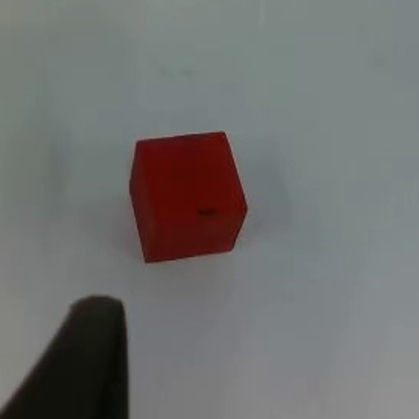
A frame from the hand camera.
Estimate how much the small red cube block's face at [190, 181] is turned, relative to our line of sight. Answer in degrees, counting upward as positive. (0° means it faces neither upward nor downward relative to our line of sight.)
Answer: 31
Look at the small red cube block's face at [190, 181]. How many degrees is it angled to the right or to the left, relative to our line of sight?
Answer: 7° right
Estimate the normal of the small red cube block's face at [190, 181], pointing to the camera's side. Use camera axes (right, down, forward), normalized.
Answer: [0.12, -0.49, -0.86]
